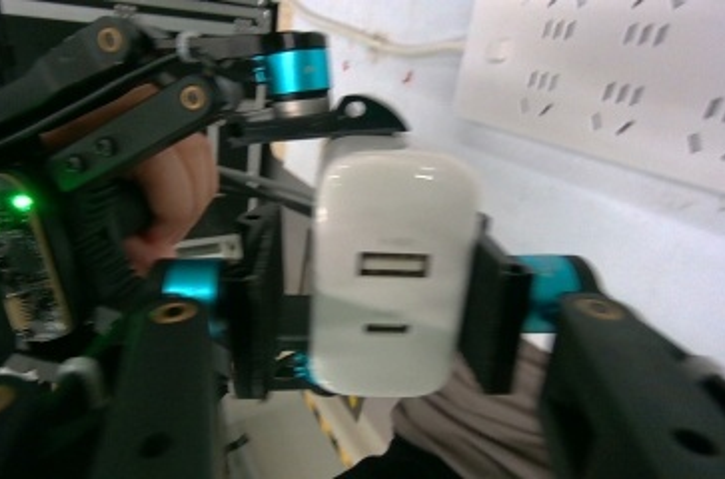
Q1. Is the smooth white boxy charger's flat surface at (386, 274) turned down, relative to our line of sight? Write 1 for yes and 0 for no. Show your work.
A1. Normal (right, down, forward): [0.12, 0.28, -0.95]
Result: 1

